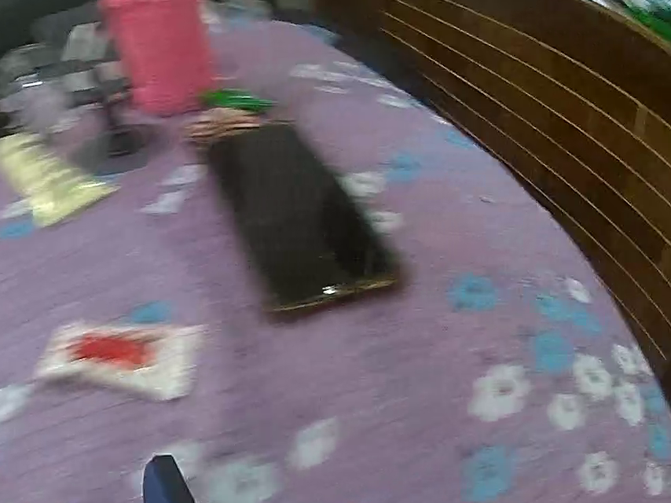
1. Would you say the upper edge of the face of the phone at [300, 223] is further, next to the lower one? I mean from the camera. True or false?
true
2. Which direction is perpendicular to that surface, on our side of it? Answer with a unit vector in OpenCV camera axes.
[0.01, -0.71, -0.71]
